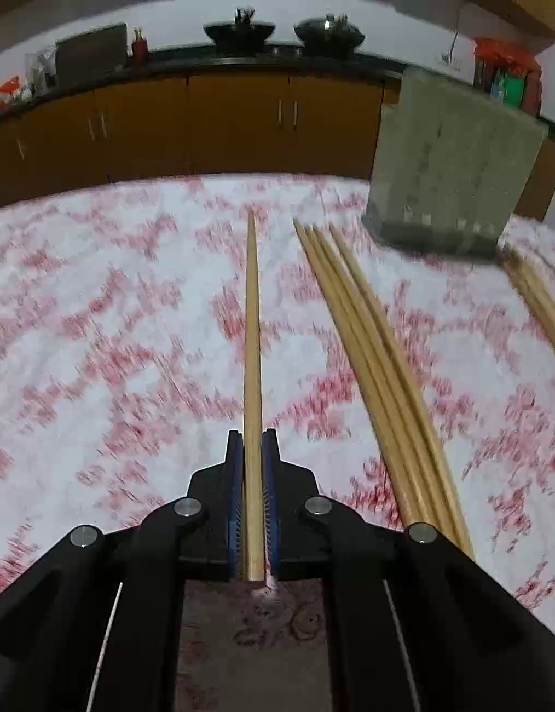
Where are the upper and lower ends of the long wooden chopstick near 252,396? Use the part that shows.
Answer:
251,211 and 254,580
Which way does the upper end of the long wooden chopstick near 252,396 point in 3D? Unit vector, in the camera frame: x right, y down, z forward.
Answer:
x=-0.05, y=-0.74, z=0.67
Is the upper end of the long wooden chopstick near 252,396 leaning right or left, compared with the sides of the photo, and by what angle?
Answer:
0 deg
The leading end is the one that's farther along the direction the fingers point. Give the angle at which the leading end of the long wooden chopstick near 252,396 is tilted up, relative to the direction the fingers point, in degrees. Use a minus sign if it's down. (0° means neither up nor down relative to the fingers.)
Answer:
32
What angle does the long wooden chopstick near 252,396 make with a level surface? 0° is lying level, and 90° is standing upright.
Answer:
4 deg
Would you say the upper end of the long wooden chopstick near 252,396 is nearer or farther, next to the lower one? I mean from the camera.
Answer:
Farther
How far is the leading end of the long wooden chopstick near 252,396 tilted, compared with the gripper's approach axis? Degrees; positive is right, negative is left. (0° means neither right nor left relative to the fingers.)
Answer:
0
